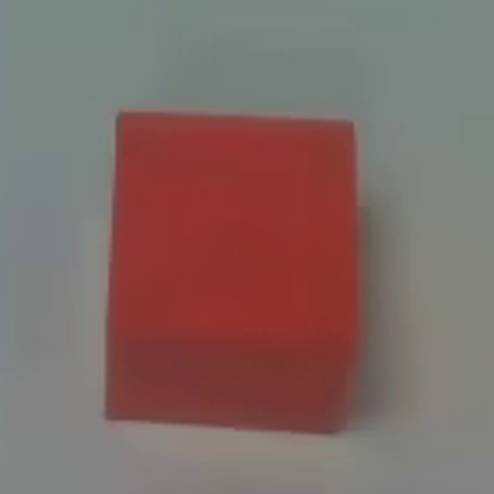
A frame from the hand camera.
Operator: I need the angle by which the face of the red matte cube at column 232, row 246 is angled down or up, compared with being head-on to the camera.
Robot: up by 24 degrees
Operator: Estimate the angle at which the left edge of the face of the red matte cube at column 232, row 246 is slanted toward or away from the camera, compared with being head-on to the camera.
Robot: toward by 4 degrees
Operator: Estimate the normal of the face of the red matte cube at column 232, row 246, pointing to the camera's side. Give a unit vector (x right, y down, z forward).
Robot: (0.07, -0.41, -0.91)
